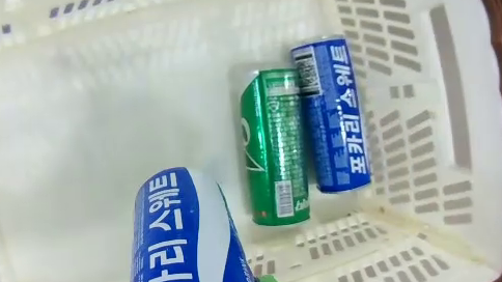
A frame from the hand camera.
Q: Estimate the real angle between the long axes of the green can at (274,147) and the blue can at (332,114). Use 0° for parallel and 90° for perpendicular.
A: 6 degrees
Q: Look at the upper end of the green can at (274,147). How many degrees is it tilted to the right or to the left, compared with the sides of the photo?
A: 5 degrees left
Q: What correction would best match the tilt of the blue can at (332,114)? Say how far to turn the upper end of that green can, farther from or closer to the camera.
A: 0 degrees
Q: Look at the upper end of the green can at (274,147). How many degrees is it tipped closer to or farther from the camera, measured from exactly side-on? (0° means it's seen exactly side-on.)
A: 7 degrees closer
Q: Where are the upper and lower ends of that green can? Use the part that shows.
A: (265,70) and (280,225)
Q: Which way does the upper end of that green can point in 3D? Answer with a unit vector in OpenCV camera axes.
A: (-0.10, -0.99, -0.10)
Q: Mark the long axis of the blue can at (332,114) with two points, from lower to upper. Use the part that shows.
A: (344,191) and (316,39)
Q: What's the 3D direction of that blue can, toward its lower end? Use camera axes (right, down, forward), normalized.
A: (0.20, 0.98, 0.10)
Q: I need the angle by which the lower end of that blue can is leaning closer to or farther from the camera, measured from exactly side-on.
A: 4 degrees farther
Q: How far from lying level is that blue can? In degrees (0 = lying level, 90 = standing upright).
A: 2 degrees
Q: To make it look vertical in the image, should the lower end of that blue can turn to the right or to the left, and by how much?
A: turn it 11 degrees left
